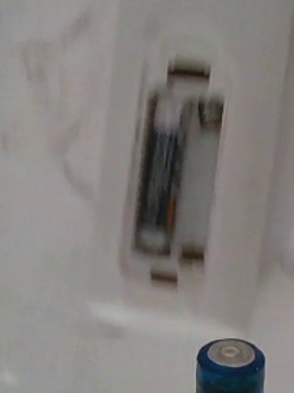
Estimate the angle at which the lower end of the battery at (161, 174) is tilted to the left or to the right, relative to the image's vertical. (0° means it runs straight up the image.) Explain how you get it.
Ends: lower (155, 254); upper (166, 92)
Result: left by 4 degrees
